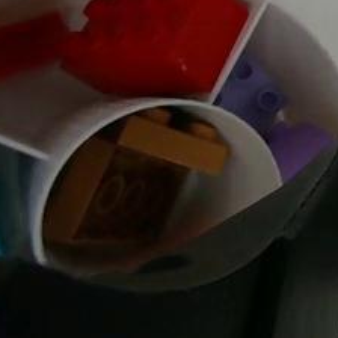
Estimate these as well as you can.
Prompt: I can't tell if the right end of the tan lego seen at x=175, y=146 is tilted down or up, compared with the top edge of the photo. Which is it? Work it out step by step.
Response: Ends: right x=225, y=162; left x=122, y=129
Result: down

